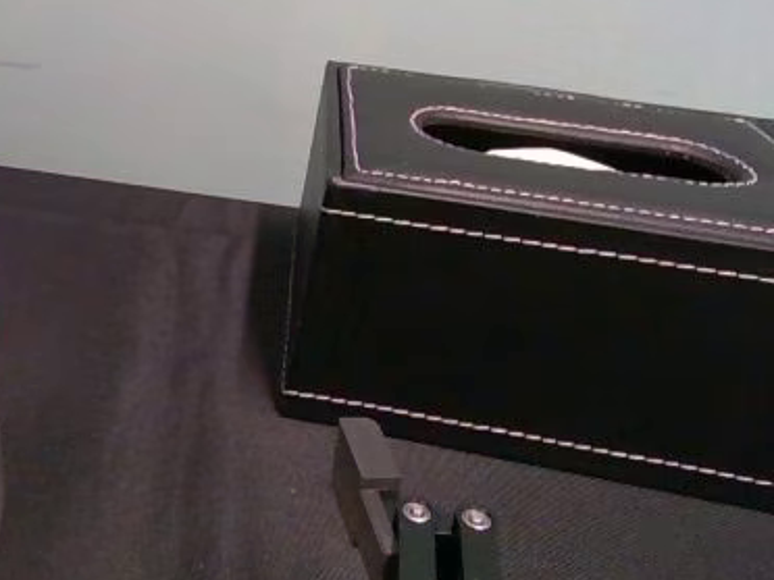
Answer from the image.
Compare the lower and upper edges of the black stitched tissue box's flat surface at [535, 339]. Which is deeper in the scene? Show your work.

Normal (right, down, forward): [0.07, 0.54, -0.84]
Result: the lower edge

